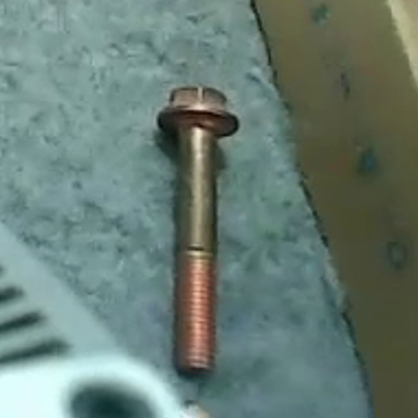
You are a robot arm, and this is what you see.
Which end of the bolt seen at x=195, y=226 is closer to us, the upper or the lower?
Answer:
The lower end.
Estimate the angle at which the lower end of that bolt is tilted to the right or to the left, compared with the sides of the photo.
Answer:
1° to the left.
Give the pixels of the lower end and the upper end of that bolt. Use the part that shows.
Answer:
x=192, y=374 and x=198, y=86
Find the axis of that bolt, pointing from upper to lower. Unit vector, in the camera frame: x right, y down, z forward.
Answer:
x=-0.06, y=0.92, z=-0.38
